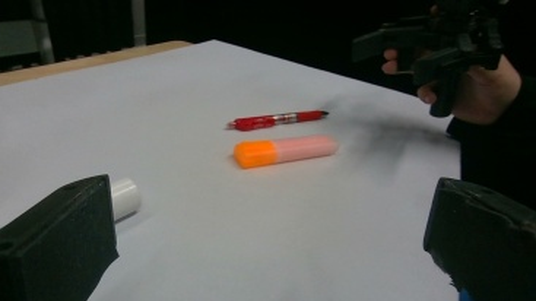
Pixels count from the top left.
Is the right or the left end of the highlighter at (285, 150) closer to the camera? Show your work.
Ends: left (234, 156); right (338, 143)
Axis, right to left (right, down, forward): [-0.85, 0.11, -0.52]
Result: left
